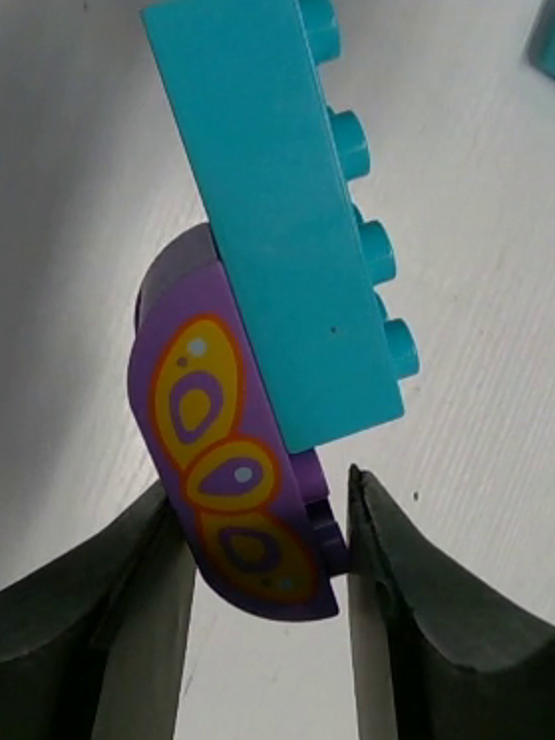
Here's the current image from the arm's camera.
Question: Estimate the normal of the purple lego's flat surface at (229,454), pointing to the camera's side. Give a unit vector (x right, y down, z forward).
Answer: (0.05, 0.33, -0.94)

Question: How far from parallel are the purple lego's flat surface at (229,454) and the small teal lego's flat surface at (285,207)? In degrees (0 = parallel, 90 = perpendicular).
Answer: 2 degrees

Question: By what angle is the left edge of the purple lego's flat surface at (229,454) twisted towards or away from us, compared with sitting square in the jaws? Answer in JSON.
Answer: {"direction": "towards", "degrees": 5}

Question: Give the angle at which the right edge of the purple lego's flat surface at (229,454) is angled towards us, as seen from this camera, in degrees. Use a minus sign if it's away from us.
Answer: 0

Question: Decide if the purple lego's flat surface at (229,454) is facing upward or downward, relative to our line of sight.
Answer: down

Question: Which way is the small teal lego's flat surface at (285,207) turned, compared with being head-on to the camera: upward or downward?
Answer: down

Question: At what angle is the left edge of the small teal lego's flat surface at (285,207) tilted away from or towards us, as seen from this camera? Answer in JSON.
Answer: {"direction": "towards", "degrees": 6}

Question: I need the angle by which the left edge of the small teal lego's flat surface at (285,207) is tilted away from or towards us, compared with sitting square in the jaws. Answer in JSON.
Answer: {"direction": "towards", "degrees": 7}

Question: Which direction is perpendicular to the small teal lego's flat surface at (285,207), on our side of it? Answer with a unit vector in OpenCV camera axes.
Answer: (0.09, 0.34, -0.94)

